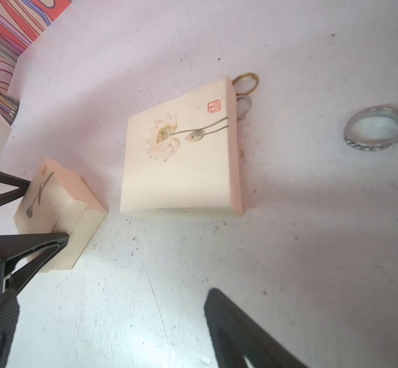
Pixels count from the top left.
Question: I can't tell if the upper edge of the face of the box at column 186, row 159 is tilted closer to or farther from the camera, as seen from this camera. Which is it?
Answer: Farther

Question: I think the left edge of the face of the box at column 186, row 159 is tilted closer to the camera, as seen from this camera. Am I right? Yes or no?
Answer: No

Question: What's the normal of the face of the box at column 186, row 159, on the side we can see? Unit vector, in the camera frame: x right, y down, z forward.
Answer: x=-0.34, y=-0.28, z=-0.90

